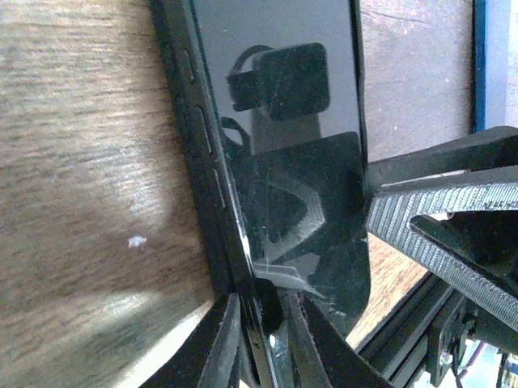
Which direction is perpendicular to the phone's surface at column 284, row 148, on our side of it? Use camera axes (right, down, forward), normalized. (0.65, 0.12, -0.75)
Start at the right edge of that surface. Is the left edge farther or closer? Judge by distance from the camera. Closer
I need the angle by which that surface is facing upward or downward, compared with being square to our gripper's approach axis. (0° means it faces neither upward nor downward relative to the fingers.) Up by 14 deg
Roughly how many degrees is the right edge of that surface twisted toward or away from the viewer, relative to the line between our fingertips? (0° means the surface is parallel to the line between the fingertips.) Away by 41 deg
